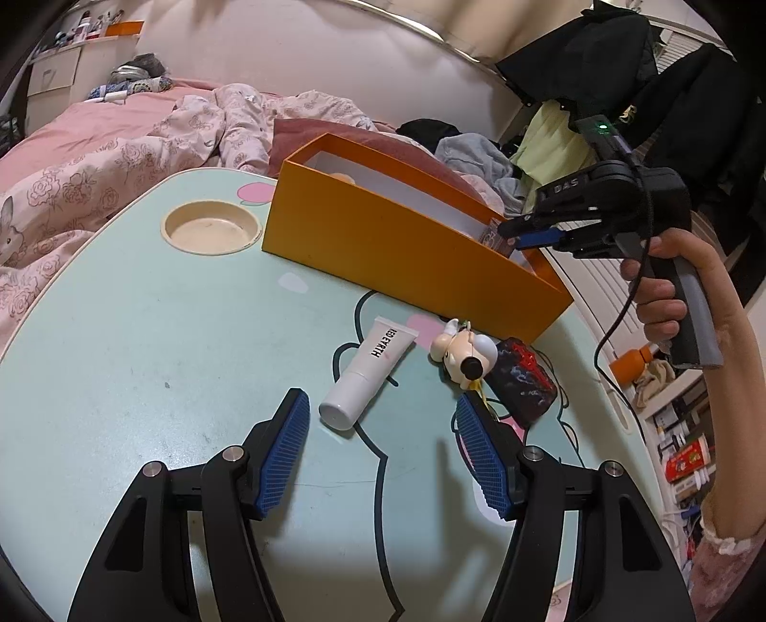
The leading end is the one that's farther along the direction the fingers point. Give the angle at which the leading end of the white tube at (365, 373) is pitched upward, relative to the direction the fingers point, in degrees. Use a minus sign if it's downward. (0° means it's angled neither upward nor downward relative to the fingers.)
18
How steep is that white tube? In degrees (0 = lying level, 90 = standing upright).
0 deg
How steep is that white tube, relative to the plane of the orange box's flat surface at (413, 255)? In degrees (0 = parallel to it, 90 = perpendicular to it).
67 deg
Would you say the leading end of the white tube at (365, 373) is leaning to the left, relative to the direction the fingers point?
no
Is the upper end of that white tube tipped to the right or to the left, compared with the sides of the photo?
right
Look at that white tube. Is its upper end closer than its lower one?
no
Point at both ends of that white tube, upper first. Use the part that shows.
(400, 319) and (330, 426)
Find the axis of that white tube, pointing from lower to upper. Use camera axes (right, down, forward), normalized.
(0.37, -0.47, 0.80)
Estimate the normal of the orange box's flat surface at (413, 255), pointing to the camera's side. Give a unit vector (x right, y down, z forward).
(-0.03, 0.67, -0.74)
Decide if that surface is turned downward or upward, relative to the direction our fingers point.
down
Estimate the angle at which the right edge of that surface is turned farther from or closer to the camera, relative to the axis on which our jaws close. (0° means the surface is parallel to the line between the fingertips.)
closer by 3 deg
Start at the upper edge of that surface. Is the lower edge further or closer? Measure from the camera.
further
